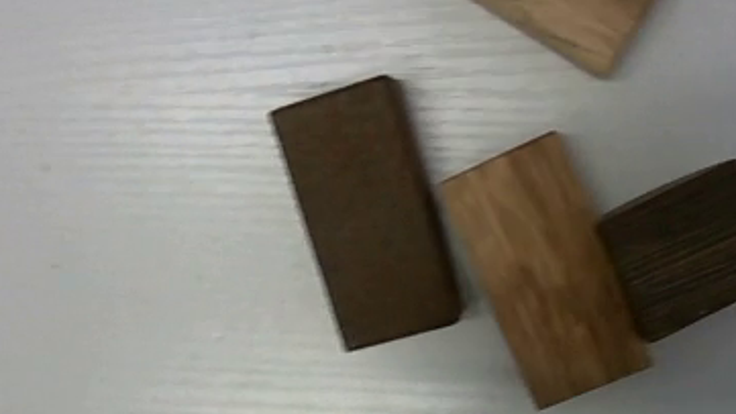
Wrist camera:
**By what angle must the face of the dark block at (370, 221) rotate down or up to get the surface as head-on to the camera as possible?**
Turn it 5° up.

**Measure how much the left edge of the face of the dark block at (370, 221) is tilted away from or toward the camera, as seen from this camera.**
11° away.

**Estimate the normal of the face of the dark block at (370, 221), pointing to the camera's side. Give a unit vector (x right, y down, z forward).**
(-0.19, 0.07, -0.98)

